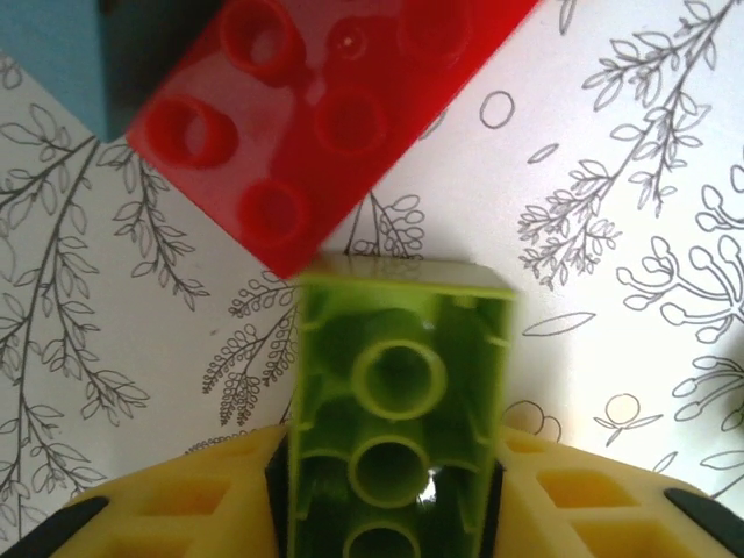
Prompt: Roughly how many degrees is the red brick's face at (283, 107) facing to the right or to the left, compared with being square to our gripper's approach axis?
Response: 3° left

